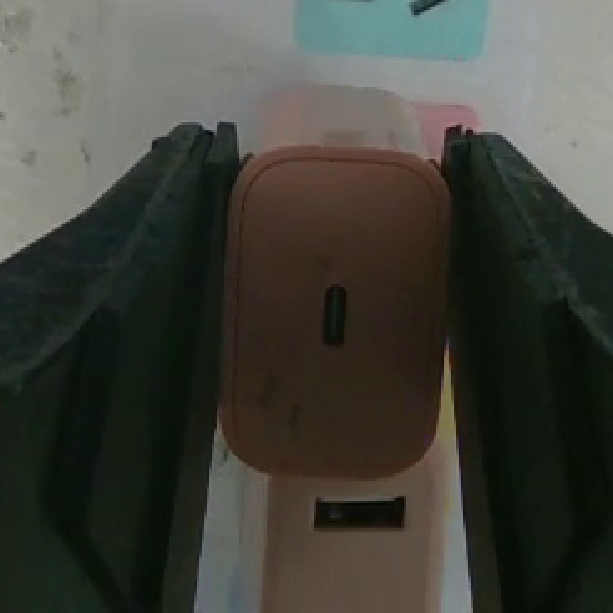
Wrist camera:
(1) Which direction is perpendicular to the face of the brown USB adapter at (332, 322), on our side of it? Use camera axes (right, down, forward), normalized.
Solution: x=0.06, y=0.35, z=-0.94
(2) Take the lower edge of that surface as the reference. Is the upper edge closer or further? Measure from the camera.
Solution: closer
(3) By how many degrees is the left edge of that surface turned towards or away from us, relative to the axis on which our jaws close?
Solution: towards us by 5 degrees
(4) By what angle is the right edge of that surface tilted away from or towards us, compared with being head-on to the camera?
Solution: away from us by 5 degrees
